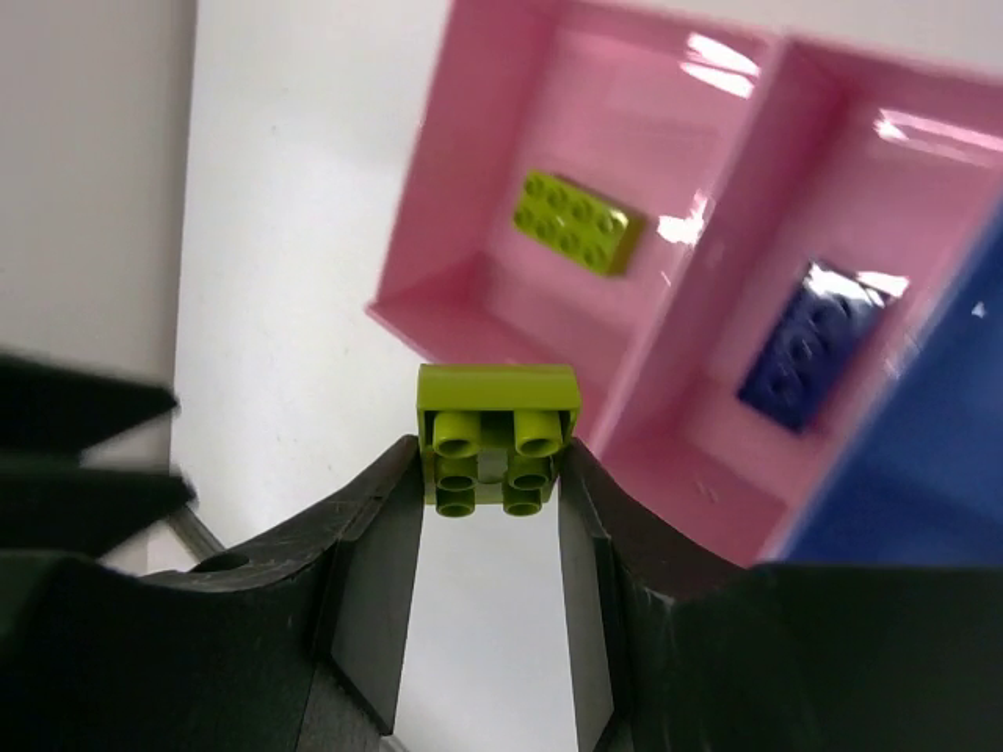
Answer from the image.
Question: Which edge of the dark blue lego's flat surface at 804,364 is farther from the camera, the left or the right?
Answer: Left

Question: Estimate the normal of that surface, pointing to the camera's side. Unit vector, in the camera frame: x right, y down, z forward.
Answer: (-0.66, 0.09, -0.74)

